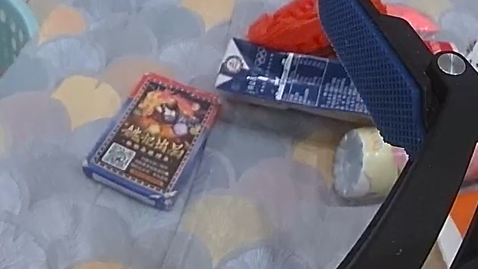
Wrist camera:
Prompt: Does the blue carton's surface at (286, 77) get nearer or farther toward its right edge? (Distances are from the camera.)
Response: Farther

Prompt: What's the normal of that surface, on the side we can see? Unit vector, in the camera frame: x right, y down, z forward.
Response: [0.08, -0.01, -1.00]

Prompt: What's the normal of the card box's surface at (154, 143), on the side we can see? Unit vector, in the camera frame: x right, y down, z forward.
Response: [0.19, -0.45, -0.87]

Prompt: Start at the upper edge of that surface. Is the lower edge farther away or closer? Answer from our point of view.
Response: Closer

